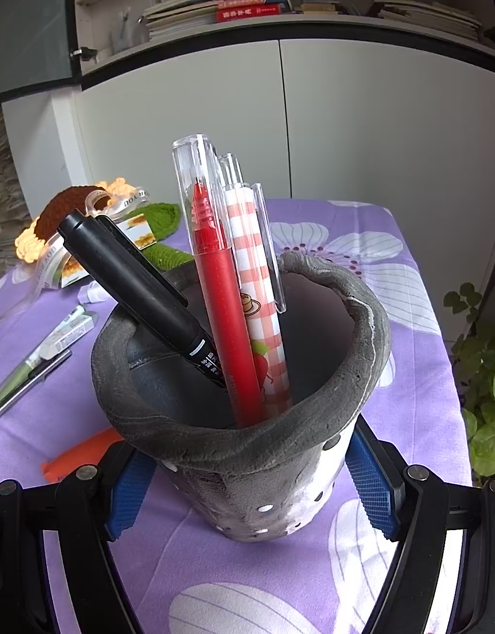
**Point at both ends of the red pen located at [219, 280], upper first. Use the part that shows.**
[192, 135] and [250, 425]

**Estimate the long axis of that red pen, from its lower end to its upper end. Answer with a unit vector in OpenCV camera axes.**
x=-0.18, y=-0.96, z=-0.21

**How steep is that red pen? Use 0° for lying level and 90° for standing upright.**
63°

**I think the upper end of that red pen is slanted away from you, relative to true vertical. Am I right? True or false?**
True

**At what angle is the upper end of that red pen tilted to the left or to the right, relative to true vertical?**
Left by 1°

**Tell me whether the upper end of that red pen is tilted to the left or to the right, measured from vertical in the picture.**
Left

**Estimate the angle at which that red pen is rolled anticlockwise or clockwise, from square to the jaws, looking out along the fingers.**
Anticlockwise by 11°

